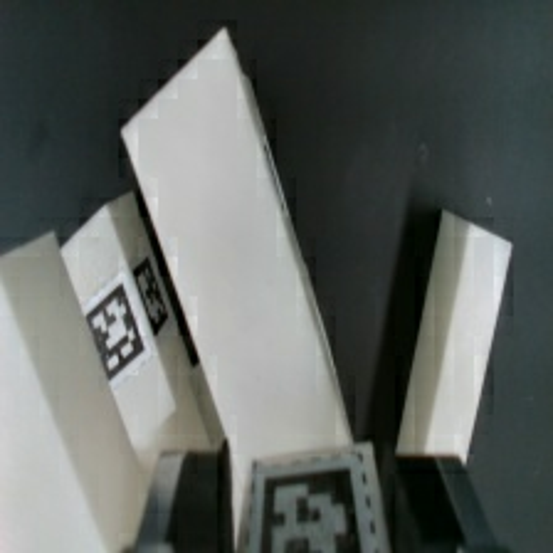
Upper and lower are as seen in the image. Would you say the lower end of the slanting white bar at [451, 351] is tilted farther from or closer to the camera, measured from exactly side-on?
Farther from the camera

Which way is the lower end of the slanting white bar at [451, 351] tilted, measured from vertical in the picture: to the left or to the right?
To the left

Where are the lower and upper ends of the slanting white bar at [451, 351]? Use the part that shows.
[425, 475] and [478, 226]

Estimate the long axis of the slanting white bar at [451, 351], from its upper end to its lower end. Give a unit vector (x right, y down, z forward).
[-0.25, 0.94, 0.21]

